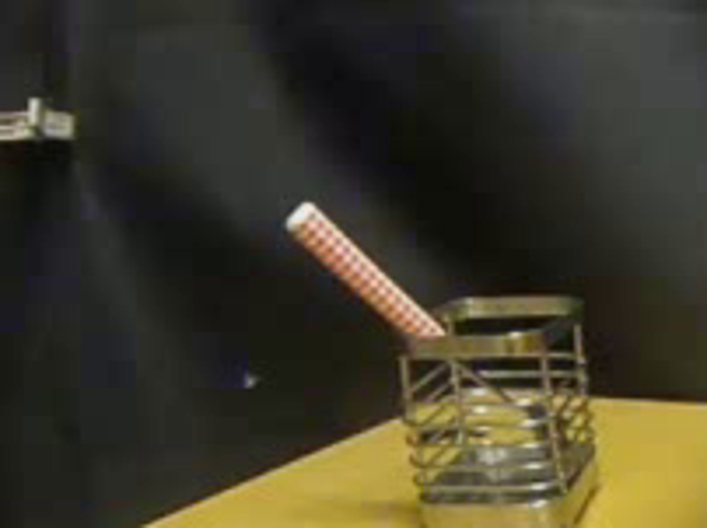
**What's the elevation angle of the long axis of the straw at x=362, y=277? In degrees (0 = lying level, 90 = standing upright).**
49°.

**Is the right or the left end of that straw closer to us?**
Left.

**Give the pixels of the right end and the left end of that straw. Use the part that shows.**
x=433, y=340 and x=295, y=212

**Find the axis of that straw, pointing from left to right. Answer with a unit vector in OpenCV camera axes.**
x=0.67, y=0.63, z=0.38

